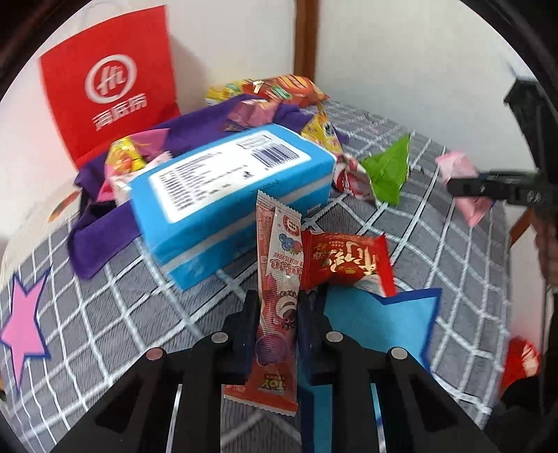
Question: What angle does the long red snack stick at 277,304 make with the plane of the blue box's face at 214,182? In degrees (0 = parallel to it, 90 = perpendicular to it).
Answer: 12°

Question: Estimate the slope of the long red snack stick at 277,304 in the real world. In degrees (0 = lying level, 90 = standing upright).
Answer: 15°

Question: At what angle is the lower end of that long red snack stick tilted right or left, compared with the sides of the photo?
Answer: 2° left

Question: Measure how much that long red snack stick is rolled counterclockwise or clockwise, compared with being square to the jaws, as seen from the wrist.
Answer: 2° clockwise

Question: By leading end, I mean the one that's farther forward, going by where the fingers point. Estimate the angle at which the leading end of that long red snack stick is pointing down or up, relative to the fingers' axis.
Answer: 52° up

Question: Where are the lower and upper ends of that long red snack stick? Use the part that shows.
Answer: 273,415 and 281,191

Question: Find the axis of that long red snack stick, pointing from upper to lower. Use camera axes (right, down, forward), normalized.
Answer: (-0.03, 0.90, -0.44)

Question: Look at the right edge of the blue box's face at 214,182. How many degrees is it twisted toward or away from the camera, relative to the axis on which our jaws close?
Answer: 1° away

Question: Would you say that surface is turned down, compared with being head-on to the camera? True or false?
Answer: false

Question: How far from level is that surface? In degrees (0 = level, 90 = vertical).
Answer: 4°

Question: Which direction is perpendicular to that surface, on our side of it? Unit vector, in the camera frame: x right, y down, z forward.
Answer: (0.05, -0.62, -0.78)

